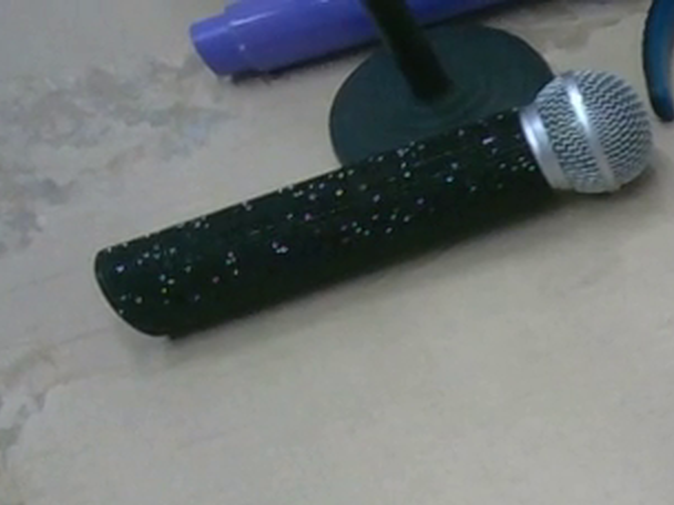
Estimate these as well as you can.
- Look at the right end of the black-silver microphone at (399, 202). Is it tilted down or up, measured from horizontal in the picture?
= Up.
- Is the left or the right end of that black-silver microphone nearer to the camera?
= The right end.
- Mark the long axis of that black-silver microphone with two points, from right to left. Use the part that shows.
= (645, 109) and (113, 310)
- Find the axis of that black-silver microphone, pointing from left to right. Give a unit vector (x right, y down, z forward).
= [0.86, -0.41, -0.30]
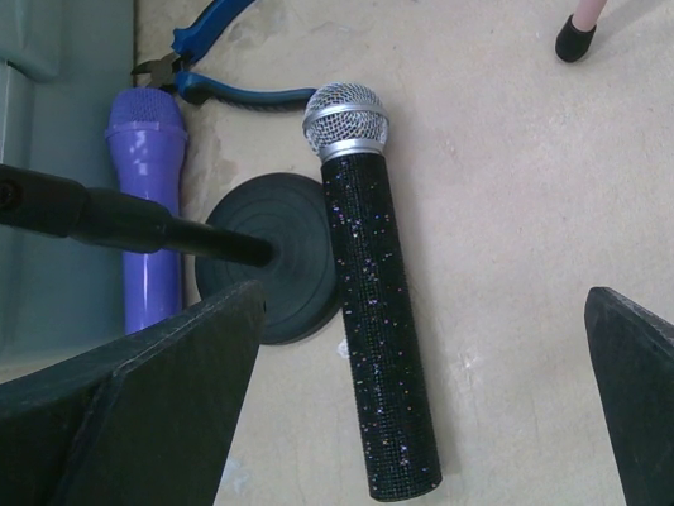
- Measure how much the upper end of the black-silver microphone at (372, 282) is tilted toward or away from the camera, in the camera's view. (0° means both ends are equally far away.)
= 6 degrees away from the camera.
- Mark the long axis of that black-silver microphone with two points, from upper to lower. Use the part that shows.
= (343, 83) and (404, 499)
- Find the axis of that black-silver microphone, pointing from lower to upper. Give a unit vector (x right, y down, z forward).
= [-0.14, -0.98, 0.16]
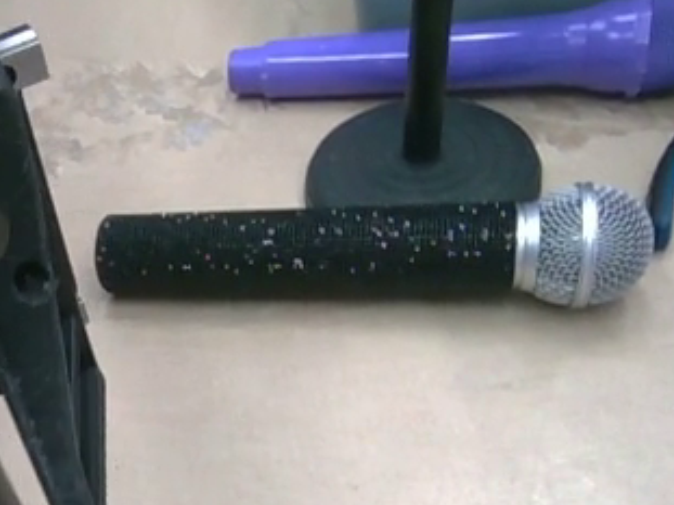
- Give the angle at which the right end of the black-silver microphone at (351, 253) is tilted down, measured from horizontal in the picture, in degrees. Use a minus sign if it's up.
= -1
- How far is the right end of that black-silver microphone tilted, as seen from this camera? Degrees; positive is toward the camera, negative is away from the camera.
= 5
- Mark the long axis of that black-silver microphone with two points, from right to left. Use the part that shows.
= (651, 245) and (96, 260)
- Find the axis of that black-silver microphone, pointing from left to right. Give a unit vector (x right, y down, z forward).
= [1.00, -0.01, -0.09]
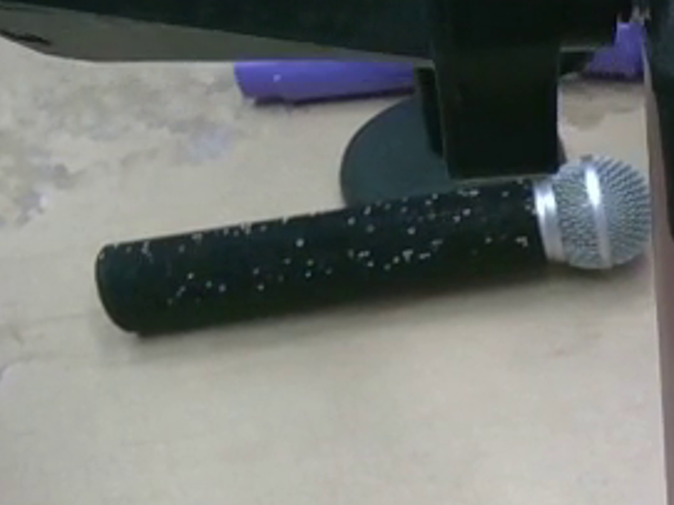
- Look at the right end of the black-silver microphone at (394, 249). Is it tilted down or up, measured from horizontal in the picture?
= Up.
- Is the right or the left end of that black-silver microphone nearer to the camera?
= The right end.
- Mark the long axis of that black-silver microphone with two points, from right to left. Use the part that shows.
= (651, 207) and (100, 298)
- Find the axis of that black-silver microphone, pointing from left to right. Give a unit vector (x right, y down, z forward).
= [0.95, -0.19, -0.24]
